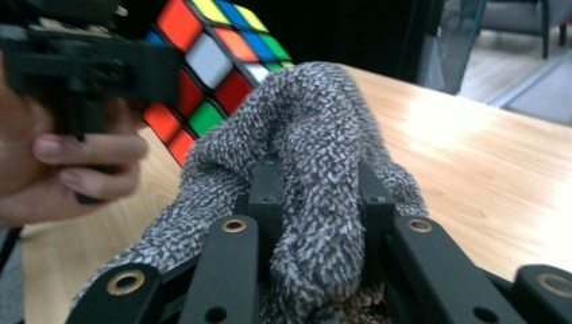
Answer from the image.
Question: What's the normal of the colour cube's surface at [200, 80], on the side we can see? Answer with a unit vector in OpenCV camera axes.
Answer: x=-0.31, y=0.28, z=-0.91

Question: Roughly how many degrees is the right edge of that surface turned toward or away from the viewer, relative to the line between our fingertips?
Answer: Toward by 19 degrees.

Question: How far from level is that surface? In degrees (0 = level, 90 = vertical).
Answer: 71 degrees.

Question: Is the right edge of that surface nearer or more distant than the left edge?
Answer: Nearer.

